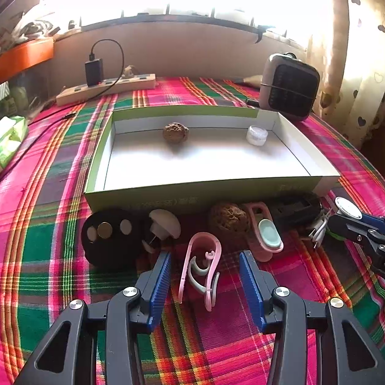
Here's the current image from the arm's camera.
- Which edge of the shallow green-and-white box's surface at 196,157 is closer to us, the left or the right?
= left
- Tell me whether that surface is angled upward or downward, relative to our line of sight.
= up
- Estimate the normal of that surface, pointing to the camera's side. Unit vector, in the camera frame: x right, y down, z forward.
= (0.08, -0.67, -0.74)
